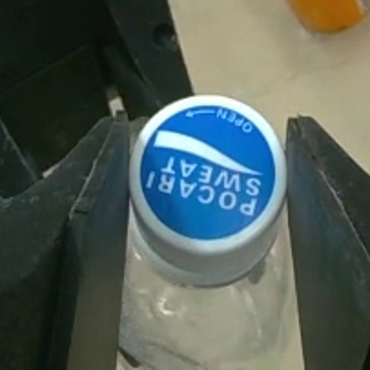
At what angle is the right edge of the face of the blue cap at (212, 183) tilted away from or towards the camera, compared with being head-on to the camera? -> 2° away from the camera
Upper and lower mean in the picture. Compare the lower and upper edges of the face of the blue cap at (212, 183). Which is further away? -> the upper edge
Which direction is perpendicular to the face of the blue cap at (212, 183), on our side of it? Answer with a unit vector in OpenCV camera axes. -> [-0.01, -0.16, -0.99]
